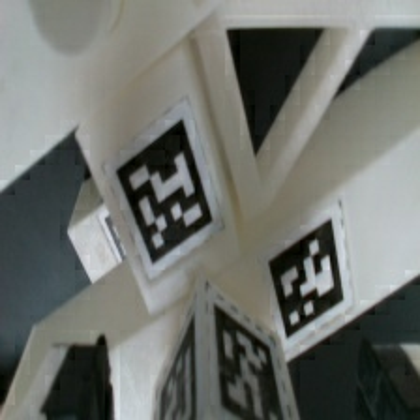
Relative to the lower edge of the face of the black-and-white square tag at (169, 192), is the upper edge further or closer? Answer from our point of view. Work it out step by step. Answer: Normal (right, down, forward): [0.07, 0.51, -0.86]
Result: closer
